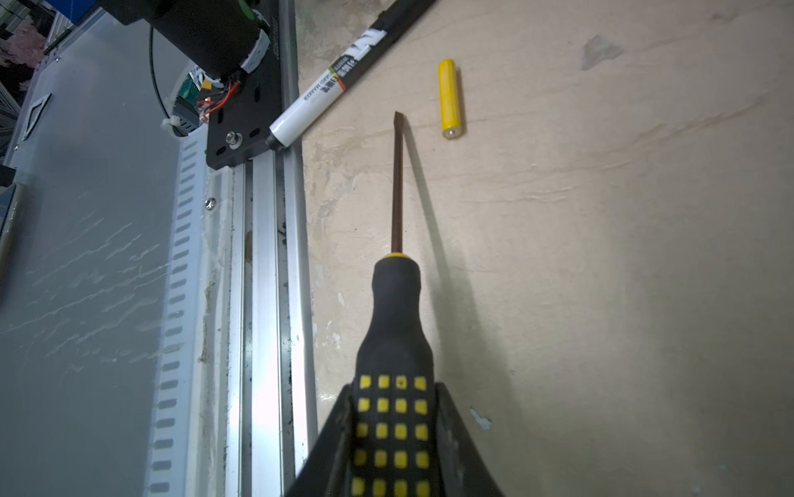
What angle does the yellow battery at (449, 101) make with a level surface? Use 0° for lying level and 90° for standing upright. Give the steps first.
Ends: lower (452, 138); upper (446, 59)
Axis, upper to lower (right, down, forward): x=0.02, y=0.97, z=-0.26
Up: x=-0.36, y=-0.25, z=-0.90
Result: 1°.
